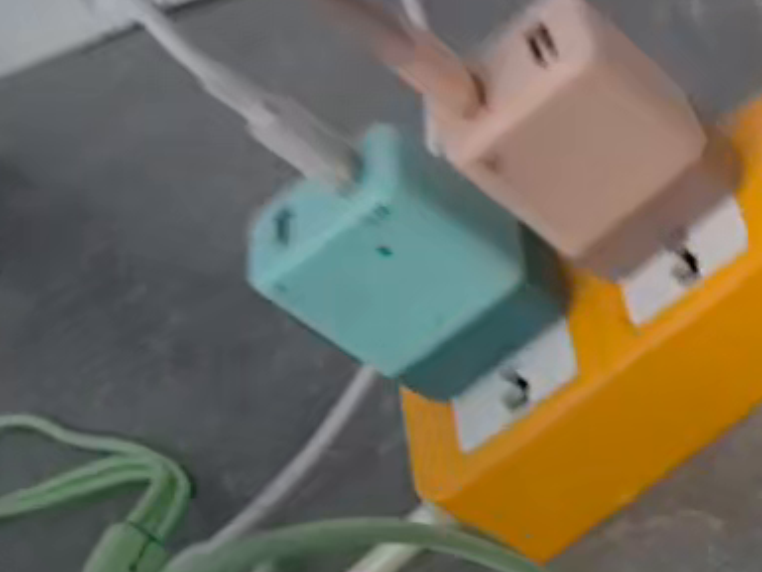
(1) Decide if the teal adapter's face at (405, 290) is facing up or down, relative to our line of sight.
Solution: Down.
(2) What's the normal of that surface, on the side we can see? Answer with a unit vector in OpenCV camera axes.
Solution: x=-0.02, y=0.61, z=-0.80
